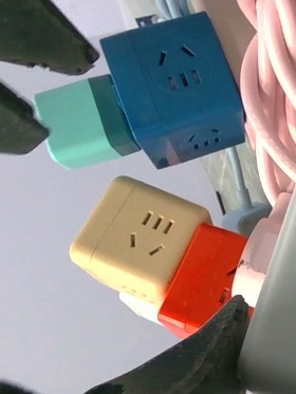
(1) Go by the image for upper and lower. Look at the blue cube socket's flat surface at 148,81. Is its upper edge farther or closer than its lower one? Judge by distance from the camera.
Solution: Farther
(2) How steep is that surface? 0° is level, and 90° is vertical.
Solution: 87 deg
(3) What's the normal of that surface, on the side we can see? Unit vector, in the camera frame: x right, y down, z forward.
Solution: x=-0.14, y=-0.24, z=-0.96
